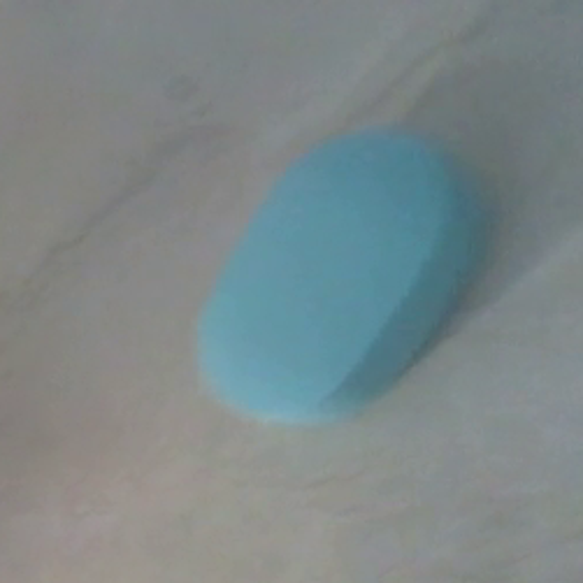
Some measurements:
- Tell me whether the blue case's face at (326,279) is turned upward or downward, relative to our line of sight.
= Upward.
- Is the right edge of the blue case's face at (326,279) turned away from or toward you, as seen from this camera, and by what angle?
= 27° toward me.
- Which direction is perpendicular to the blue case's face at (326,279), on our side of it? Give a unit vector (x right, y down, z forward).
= [-0.46, -0.21, -0.86]
